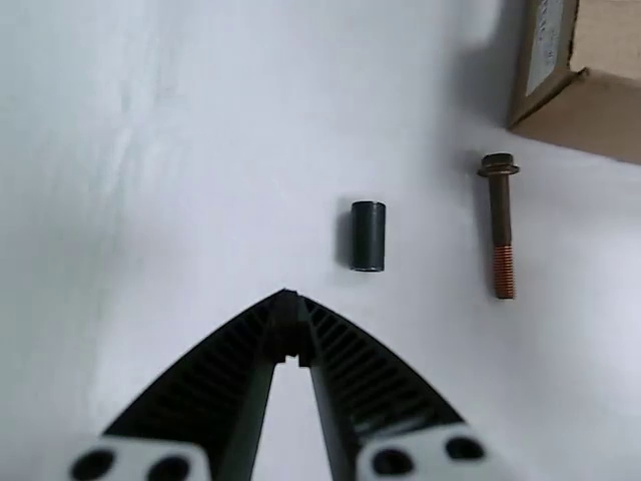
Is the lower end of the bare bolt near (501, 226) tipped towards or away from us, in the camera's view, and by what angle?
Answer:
8° towards us
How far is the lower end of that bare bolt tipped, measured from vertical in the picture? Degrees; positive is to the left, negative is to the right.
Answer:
-3
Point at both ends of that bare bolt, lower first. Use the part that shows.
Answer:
(505, 299) and (497, 153)
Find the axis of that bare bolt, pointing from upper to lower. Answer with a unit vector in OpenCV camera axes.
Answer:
(0.00, 0.99, -0.12)
